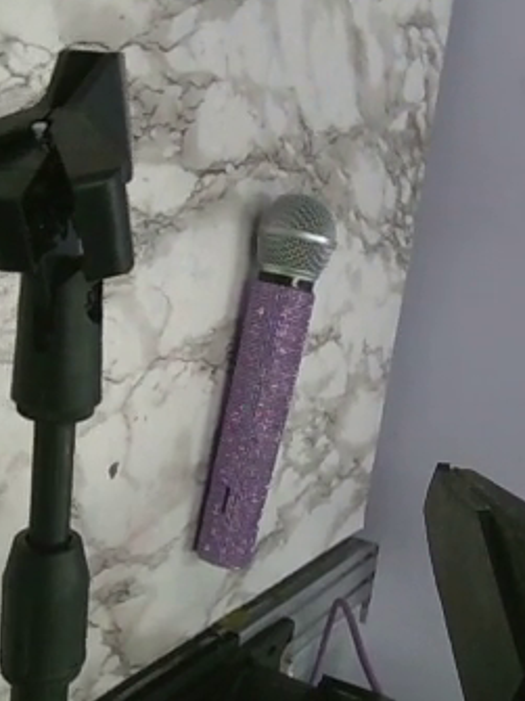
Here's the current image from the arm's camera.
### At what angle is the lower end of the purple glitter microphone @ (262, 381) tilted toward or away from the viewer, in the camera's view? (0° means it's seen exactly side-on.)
7 degrees away.

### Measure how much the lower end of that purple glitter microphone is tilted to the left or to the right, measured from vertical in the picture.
12 degrees left.

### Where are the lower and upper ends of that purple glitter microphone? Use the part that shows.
(223, 566) and (302, 195)

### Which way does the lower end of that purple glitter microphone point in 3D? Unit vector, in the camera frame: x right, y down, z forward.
x=-0.21, y=0.98, z=0.08

